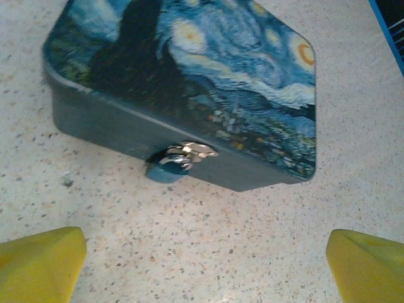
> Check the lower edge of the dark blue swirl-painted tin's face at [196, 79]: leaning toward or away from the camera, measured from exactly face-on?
toward
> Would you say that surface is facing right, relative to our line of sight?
yes
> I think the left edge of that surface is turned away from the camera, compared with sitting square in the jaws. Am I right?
no
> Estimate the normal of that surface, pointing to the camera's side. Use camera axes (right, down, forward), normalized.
(0.48, -0.26, -0.84)
